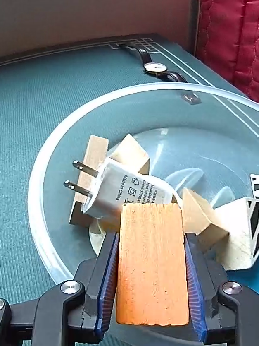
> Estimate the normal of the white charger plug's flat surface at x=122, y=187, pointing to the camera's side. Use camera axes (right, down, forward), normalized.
[0.33, -0.09, -0.94]
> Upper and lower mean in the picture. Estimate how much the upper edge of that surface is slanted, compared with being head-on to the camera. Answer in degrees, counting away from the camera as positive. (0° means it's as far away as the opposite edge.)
2
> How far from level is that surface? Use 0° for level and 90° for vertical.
40°
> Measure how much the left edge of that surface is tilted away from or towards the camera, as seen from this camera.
Towards by 18°
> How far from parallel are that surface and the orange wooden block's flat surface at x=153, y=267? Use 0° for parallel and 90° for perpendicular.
43°
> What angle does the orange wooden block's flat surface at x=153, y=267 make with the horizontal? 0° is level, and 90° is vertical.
6°
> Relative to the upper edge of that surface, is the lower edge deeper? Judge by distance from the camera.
Nope
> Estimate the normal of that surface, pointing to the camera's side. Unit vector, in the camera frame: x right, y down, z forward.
[-0.07, -0.67, -0.74]
